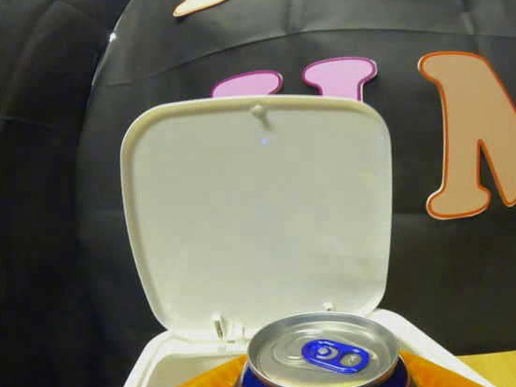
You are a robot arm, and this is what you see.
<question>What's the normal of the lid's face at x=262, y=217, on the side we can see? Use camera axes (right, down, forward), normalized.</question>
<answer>(0.07, 0.13, -0.99)</answer>
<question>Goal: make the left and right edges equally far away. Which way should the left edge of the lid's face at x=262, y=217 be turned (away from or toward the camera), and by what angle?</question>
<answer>turn it away from the camera by 5 degrees</answer>
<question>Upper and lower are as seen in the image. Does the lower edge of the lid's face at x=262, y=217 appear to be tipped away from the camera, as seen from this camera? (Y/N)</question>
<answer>Y</answer>
